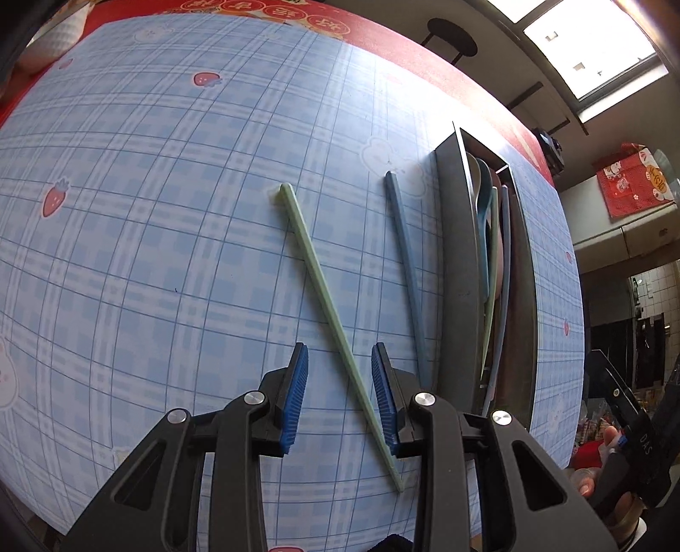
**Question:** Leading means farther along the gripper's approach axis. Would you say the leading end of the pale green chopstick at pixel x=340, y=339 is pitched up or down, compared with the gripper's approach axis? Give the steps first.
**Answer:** Ends: upper x=283, y=182; lower x=401, y=492
Axis, lower to upper (right, down, forward): (-0.35, -0.93, 0.09)
Fingers: (-0.02, -0.24, 0.97)
Result: Up.

